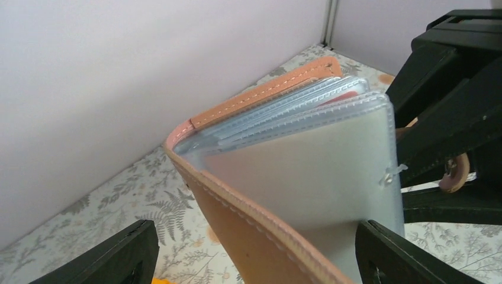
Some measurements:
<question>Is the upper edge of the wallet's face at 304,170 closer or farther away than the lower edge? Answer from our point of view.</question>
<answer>closer</answer>
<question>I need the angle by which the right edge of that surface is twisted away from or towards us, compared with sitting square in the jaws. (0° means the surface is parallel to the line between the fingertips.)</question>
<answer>0°</answer>
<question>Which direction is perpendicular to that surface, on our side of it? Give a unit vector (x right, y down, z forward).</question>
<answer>(-0.02, 0.39, -0.92)</answer>
